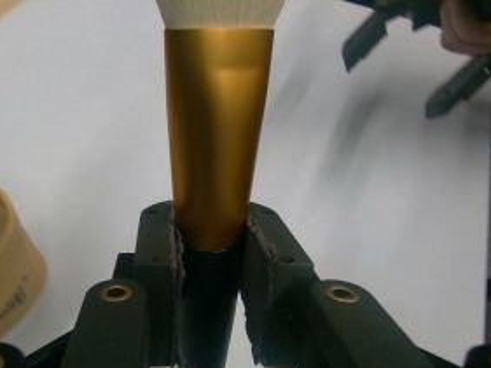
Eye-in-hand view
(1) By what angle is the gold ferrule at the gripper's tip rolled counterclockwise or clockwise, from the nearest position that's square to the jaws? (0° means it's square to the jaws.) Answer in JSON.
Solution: {"direction": "CW", "degrees": 3}
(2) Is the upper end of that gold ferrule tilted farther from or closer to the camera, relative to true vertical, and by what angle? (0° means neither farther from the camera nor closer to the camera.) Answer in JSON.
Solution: {"direction": "farther", "degrees": 30}
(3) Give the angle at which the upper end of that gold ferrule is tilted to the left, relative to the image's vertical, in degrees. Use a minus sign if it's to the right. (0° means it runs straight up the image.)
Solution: -6
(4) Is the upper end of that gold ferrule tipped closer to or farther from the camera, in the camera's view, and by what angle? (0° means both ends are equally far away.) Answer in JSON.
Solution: {"direction": "closer", "degrees": 19}
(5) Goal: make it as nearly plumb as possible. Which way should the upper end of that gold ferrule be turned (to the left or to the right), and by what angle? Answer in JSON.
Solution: {"turn": "right", "degrees": 9}
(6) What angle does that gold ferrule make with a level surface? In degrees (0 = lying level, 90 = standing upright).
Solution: 59°
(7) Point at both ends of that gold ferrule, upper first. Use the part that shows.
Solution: [227, 27] and [205, 249]
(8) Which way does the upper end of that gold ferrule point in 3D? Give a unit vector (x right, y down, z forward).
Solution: [0.13, -0.91, -0.39]
